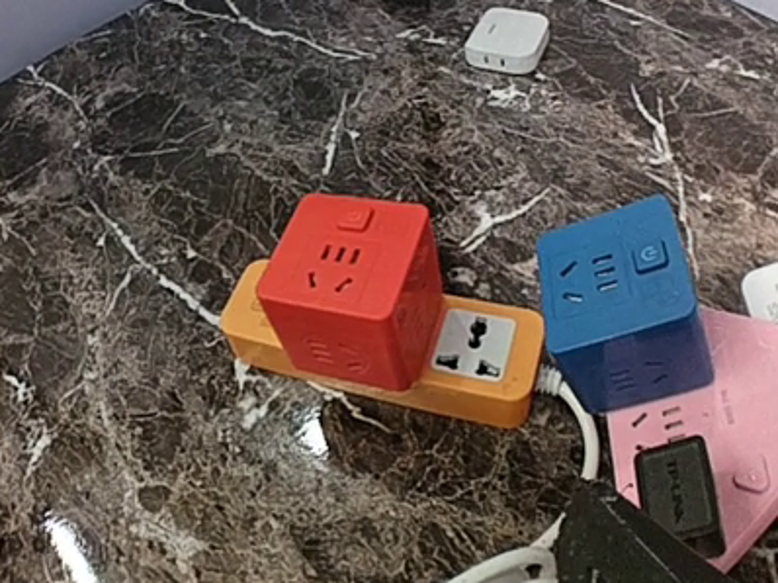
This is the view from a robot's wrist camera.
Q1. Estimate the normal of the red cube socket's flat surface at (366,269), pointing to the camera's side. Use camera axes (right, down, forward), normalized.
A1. [-0.16, -0.55, -0.82]

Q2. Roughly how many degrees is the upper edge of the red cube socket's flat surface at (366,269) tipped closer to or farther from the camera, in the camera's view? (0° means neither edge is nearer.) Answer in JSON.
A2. {"direction": "farther", "degrees": 36}

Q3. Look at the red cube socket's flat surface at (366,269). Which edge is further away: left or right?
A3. Left.

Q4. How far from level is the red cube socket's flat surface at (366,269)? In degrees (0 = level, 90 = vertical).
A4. 4 deg.

